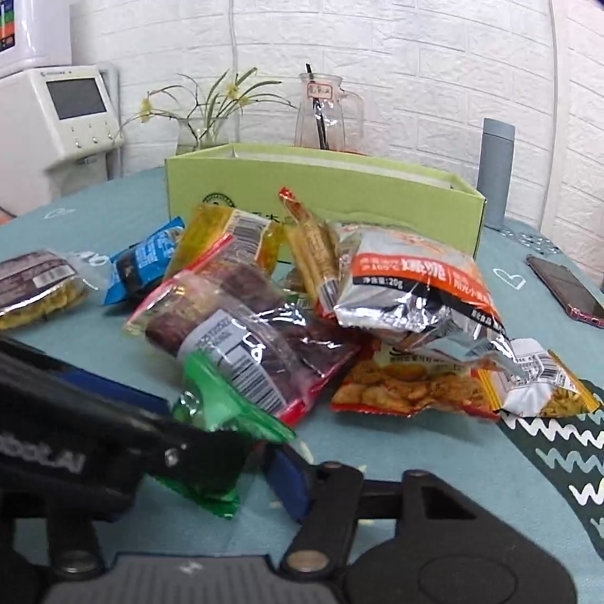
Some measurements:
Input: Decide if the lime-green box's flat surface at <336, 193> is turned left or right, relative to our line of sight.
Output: Left.
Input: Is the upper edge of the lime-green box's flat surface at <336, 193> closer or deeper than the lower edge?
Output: Closer.
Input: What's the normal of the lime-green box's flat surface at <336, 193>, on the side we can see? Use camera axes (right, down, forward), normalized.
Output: [-0.24, 0.42, -0.88]
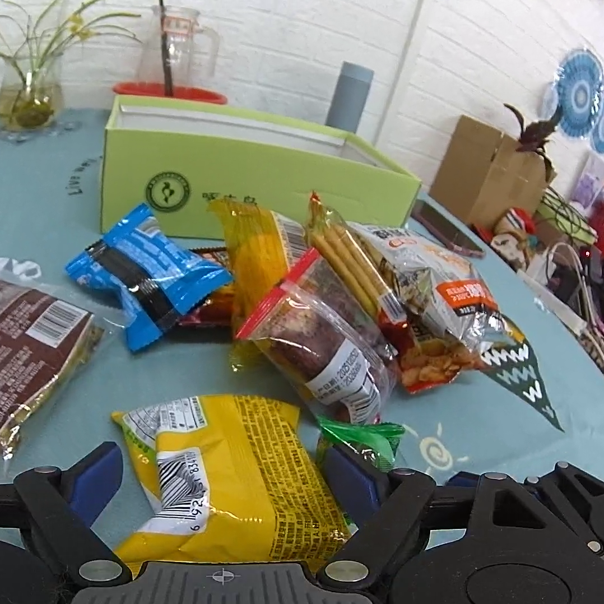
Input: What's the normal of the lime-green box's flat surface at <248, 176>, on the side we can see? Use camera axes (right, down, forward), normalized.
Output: [0.32, 0.60, -0.74]
